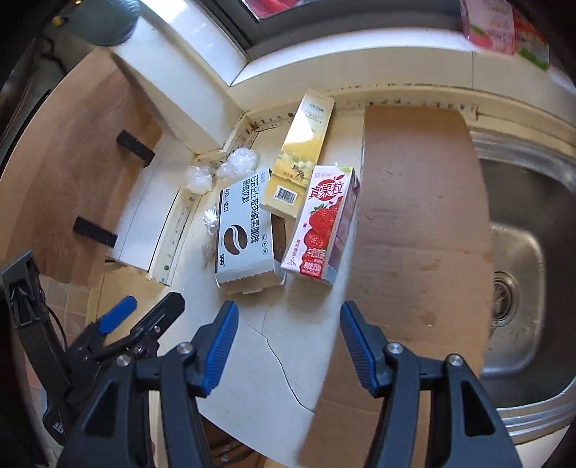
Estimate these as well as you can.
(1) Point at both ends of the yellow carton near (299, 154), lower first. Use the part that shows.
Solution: (278, 215) and (321, 93)
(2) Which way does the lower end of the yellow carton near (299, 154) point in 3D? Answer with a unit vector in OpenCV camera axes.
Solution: (-0.28, 0.92, -0.28)
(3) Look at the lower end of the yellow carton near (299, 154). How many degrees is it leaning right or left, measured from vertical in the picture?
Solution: 19 degrees left.
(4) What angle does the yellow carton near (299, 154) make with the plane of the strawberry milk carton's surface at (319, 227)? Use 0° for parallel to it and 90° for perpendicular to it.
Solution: 0 degrees.
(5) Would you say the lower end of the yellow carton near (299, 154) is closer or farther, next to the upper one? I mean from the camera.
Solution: Closer.
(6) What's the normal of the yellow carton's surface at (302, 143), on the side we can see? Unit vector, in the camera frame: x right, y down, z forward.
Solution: (0.32, -0.19, -0.93)
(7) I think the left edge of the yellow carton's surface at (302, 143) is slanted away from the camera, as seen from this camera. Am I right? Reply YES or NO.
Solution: NO
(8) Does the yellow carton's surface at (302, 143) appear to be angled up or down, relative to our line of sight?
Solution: Up.
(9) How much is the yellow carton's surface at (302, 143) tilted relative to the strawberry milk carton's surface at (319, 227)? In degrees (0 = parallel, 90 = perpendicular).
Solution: 47 degrees.
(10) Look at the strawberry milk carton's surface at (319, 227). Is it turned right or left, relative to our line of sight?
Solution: Left.
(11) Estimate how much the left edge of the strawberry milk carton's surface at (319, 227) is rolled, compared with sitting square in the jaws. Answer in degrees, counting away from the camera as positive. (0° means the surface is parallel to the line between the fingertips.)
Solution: 27
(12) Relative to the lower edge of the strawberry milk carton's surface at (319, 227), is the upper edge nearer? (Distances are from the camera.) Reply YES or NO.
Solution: NO
